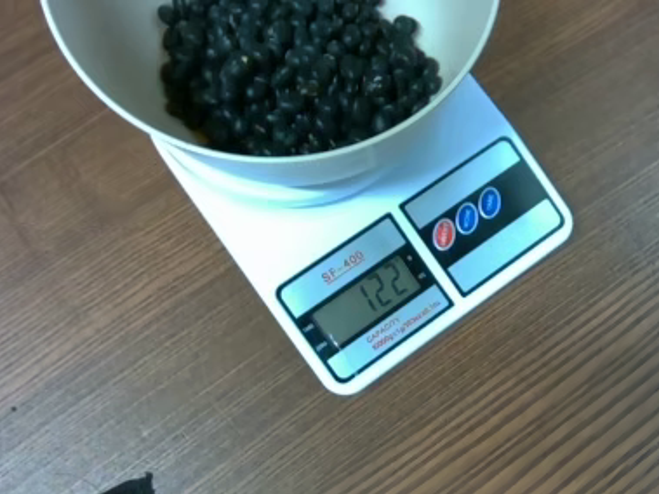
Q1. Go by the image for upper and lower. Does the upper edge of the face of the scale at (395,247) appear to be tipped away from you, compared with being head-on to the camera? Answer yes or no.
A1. Yes

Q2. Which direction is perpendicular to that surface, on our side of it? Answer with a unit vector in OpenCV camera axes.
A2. [-0.04, -0.19, -0.98]

